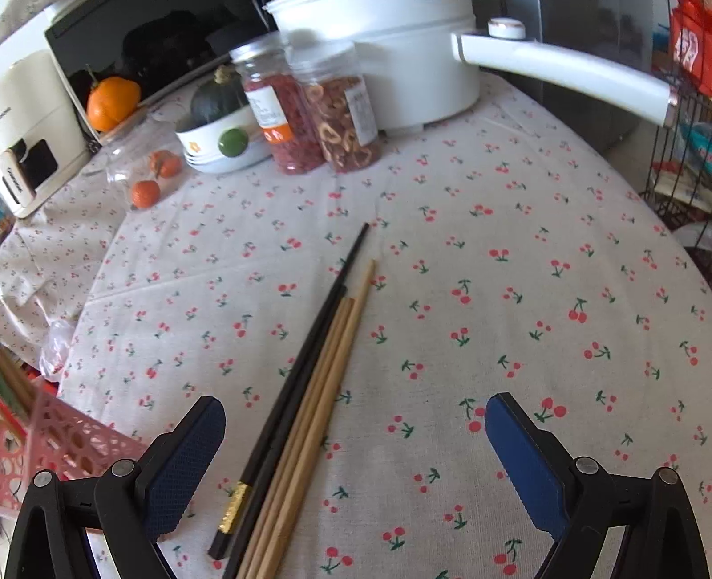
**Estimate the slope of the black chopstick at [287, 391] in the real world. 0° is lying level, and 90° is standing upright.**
2 degrees.

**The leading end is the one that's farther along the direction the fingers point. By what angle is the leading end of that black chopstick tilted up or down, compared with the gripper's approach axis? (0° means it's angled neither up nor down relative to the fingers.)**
Up by 43 degrees.

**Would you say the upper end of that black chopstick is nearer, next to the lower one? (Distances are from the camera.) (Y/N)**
N

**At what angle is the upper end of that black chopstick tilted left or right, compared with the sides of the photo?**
Right by 25 degrees.

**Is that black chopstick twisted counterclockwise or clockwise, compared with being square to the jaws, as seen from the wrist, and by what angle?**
Clockwise by 29 degrees.

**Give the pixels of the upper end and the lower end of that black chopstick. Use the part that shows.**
[368, 224] and [212, 558]

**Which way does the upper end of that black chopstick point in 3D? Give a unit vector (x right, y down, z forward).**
x=0.35, y=-0.77, z=0.53

